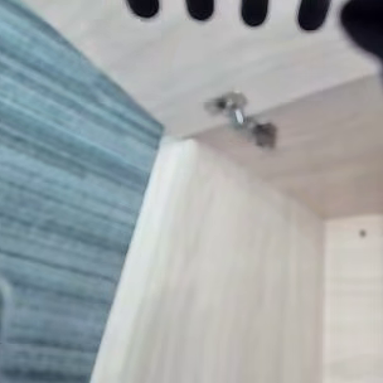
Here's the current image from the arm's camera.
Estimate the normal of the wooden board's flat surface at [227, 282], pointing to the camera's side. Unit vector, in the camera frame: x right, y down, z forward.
[0.62, -0.10, -0.77]

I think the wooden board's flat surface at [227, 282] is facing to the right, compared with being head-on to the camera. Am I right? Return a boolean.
True

